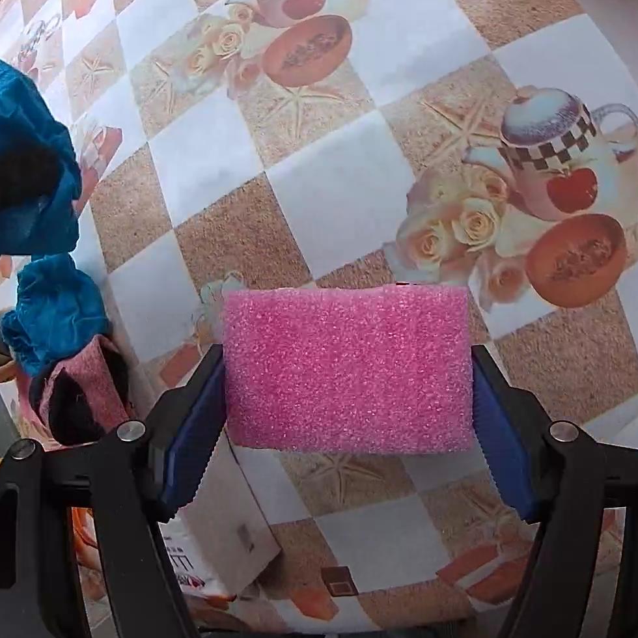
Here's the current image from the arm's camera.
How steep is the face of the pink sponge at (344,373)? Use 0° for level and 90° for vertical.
12 degrees
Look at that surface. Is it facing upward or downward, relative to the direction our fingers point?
upward
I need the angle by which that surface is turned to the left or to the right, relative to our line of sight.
7 degrees to the left
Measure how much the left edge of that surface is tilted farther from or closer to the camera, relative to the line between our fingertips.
7 degrees farther from the camera
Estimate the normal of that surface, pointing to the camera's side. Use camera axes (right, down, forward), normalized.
(-0.19, -0.01, -0.98)
